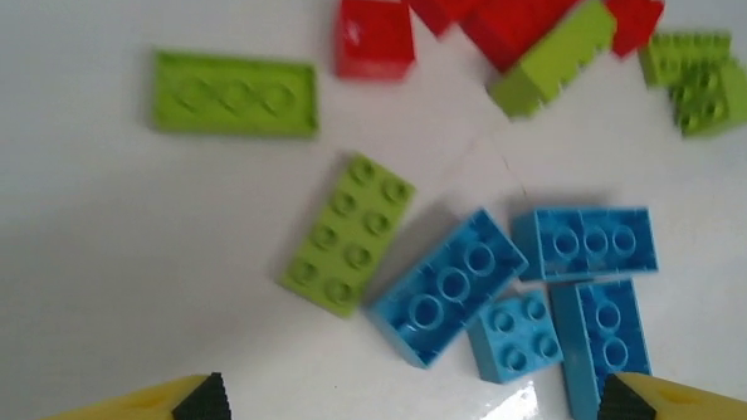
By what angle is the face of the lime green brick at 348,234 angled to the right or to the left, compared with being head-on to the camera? 12° to the right.
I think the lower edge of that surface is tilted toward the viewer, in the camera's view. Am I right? Yep.
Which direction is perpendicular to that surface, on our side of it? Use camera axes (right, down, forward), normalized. x=0.25, y=-0.19, z=-0.95
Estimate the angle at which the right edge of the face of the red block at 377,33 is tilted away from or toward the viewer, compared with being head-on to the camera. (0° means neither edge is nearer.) 16° away from the viewer.
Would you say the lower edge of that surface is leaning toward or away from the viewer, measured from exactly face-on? Toward the viewer.
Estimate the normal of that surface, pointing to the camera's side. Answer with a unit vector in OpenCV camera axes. x=0.23, y=-0.15, z=-0.96
